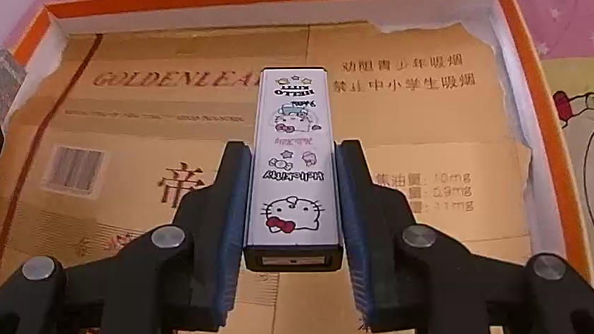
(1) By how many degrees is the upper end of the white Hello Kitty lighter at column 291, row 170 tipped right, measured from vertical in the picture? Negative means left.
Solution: 1
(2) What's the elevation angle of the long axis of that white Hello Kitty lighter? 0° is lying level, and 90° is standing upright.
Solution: 11°
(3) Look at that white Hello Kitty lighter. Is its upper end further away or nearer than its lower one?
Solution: further away
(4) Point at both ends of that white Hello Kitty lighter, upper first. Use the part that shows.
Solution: column 294, row 68 and column 289, row 272
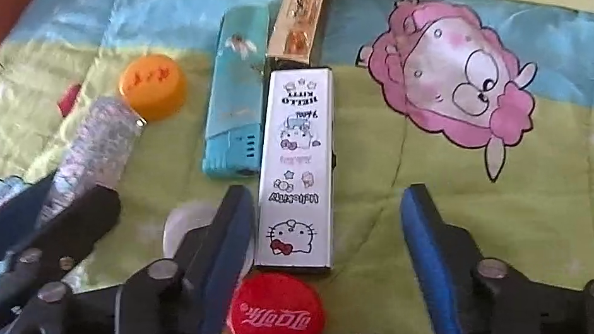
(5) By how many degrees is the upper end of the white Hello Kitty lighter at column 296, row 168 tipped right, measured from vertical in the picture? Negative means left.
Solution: 1
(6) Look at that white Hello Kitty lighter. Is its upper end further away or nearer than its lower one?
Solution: further away
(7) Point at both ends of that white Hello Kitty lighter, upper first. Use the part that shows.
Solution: column 298, row 66 and column 295, row 269
